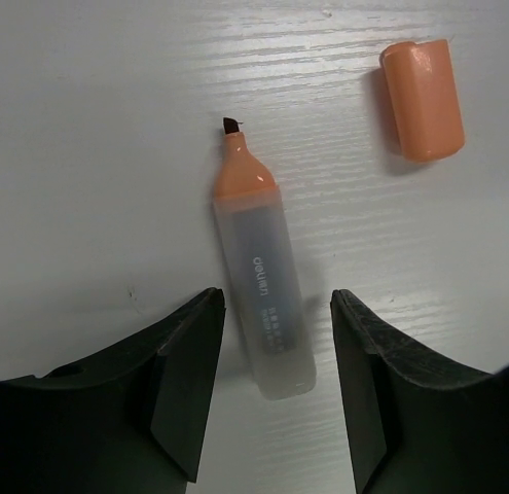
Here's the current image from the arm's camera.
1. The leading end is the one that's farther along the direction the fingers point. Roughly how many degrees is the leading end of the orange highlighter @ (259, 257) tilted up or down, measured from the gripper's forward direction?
50° up.
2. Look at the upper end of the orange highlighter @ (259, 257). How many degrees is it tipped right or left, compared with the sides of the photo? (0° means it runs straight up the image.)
12° left.
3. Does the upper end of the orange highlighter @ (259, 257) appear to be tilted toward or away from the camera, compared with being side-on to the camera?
Toward.
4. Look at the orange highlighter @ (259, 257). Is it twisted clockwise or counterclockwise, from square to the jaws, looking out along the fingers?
Counterclockwise.
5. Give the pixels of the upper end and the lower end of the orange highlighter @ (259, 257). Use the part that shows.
(230, 117) and (289, 397)
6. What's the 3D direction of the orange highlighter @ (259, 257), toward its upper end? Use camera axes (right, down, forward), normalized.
[-0.20, -0.97, -0.16]
